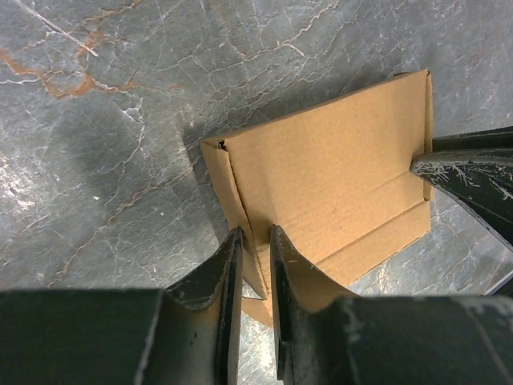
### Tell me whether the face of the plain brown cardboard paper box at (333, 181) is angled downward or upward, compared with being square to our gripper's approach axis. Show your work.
Normal (right, down, forward): (0.46, 0.26, -0.85)
Fingers: (0.00, -0.76, 0.65)
Result: up

